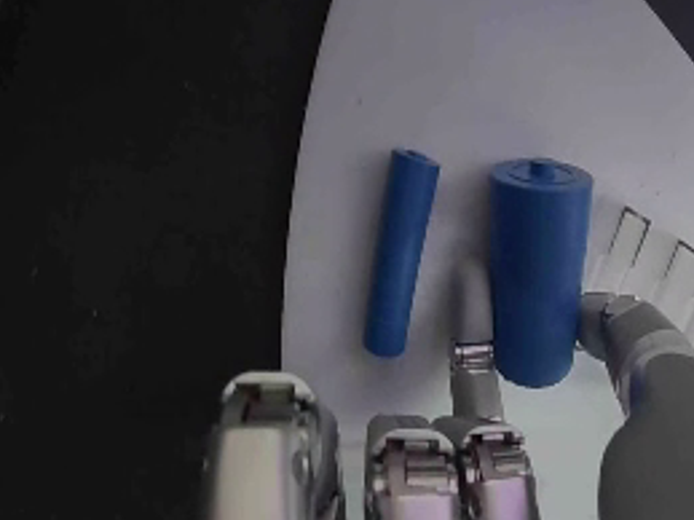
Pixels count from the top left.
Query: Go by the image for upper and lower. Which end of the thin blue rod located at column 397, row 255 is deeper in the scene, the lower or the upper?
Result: lower
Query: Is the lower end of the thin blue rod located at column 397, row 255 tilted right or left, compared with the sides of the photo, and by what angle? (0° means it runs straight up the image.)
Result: 10° left
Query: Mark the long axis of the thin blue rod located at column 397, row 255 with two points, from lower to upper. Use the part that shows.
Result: column 382, row 357 and column 418, row 152
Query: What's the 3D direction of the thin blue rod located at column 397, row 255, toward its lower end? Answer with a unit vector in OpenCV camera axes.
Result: (-0.13, 0.93, 0.34)
